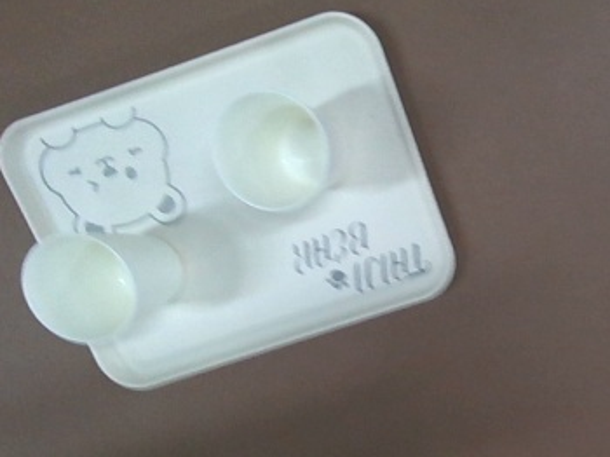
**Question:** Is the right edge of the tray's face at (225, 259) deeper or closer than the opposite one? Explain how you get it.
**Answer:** Normal (right, down, forward): x=-0.37, y=0.11, z=-0.92
Result: Closer

